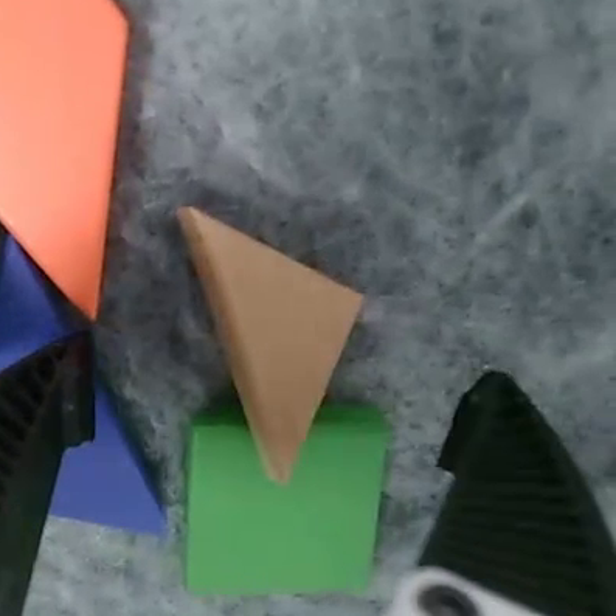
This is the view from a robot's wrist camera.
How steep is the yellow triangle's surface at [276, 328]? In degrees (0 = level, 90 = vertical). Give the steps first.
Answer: Normal (right, down, forward): [0.28, 0.25, -0.93]
Up: [0.25, 0.37, -0.90]
Result: 7°.
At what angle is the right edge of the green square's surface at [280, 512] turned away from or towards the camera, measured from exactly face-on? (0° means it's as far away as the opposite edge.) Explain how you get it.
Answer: Normal (right, down, forward): [0.22, 0.33, -0.92]
Result: 12° away from the camera.
